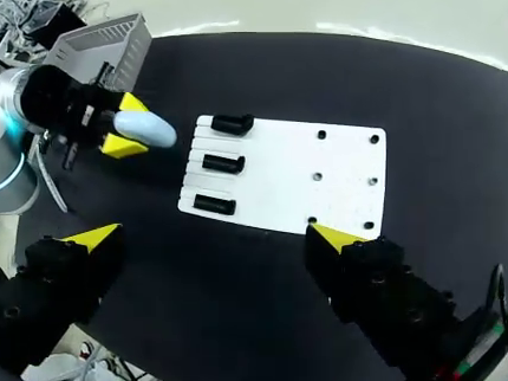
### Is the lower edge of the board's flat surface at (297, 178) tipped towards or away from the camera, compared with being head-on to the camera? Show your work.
Normal (right, down, forward): [-0.18, -0.14, -0.97]
Result: Towards the camera

